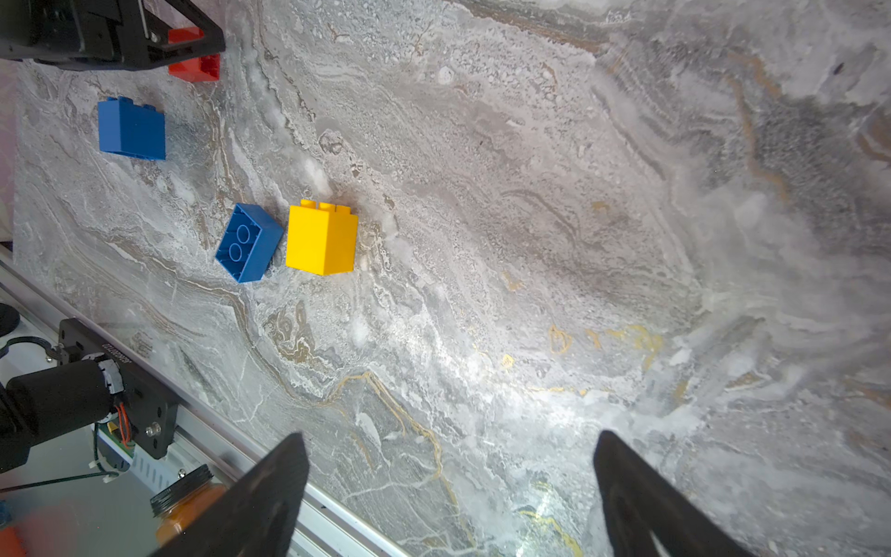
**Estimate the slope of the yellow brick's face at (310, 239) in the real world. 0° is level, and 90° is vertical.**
1°

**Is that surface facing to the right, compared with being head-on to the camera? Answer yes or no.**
no

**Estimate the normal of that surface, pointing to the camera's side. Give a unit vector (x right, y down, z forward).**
[-0.33, 0.09, -0.94]

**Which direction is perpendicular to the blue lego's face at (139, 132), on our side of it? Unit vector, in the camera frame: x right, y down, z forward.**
[0.93, 0.12, -0.35]

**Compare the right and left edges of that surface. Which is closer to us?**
the left edge

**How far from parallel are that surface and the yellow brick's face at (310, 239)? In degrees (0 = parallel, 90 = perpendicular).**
88°

